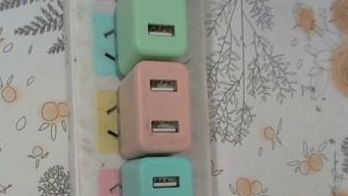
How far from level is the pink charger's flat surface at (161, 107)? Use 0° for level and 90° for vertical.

2 deg

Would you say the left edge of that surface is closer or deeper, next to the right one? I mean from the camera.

closer

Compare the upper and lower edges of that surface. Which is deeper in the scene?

the upper edge

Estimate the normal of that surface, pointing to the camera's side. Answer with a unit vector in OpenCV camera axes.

[0.30, -0.21, -0.93]

